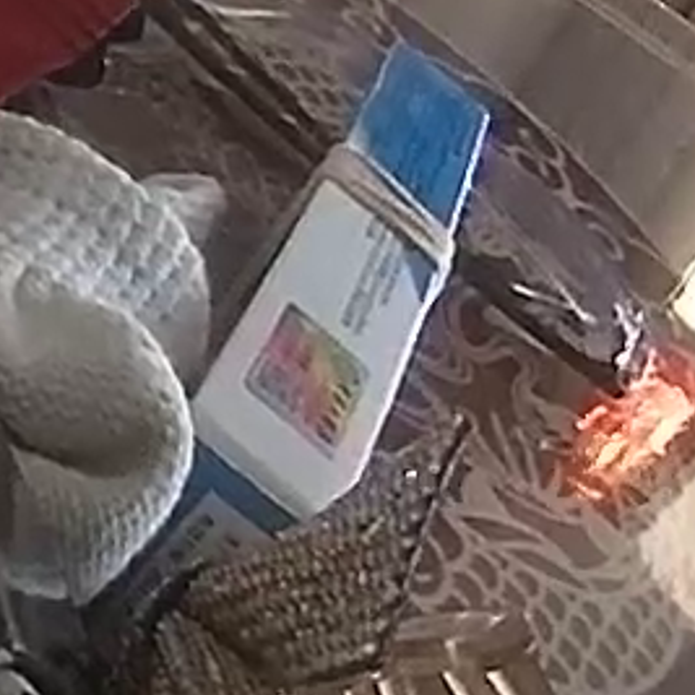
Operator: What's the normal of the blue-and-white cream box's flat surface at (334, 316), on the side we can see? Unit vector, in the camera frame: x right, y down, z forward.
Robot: (0.60, -0.65, -0.47)
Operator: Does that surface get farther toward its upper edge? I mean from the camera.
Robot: yes
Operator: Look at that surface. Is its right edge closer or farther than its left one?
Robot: farther
